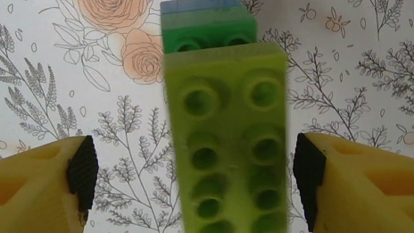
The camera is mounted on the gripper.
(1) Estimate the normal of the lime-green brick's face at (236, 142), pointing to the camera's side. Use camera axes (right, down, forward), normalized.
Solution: x=0.08, y=0.48, z=-0.88
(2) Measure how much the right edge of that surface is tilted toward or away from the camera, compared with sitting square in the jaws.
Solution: 2 degrees away
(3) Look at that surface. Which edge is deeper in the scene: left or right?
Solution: right
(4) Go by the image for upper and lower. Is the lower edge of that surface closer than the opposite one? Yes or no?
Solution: no
